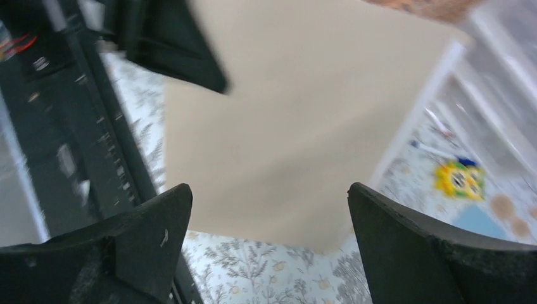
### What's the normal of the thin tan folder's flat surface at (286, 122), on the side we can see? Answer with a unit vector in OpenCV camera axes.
x=-0.03, y=0.60, z=-0.80

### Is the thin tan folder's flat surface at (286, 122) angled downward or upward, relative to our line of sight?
Downward

